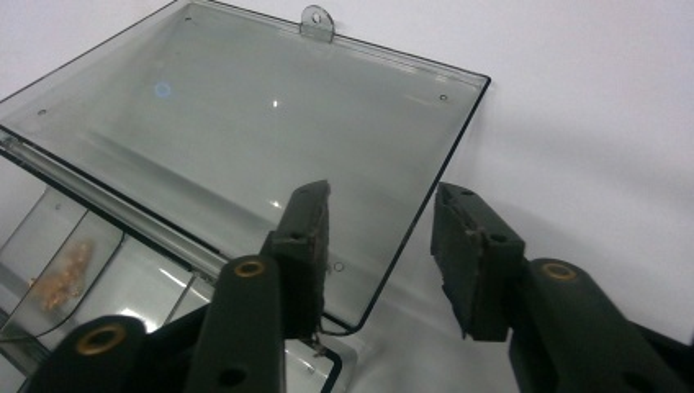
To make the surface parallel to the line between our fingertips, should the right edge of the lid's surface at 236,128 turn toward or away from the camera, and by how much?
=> turn it away from the camera by 11 degrees
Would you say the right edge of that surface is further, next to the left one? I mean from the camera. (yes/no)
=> no
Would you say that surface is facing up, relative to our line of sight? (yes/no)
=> yes
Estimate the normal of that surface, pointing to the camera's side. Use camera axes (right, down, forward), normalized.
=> [-0.17, -0.34, -0.92]
